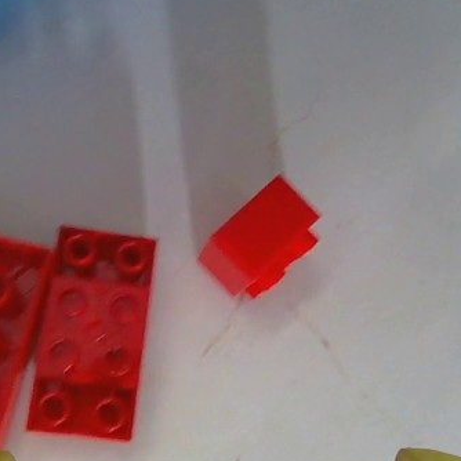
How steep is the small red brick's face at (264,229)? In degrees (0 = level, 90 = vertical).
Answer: 0 deg.
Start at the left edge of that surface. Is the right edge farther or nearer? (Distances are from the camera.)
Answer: Farther.
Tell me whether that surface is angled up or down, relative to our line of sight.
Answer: Up.
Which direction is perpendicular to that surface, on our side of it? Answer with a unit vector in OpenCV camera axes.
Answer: x=0.20, y=-0.28, z=-0.94
